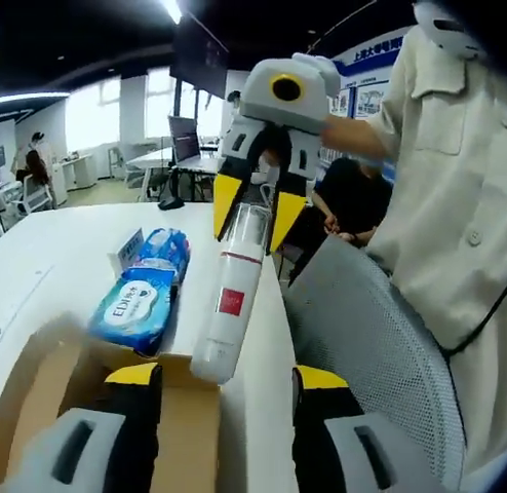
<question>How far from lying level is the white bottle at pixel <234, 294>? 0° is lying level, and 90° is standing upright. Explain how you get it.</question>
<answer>Ends: upper <252, 205>; lower <214, 382>
Axis, lower to upper (right, down, forward): x=0.18, y=-0.93, z=0.31
Up: x=0.13, y=-0.86, z=-0.49
Result: 42 degrees</answer>
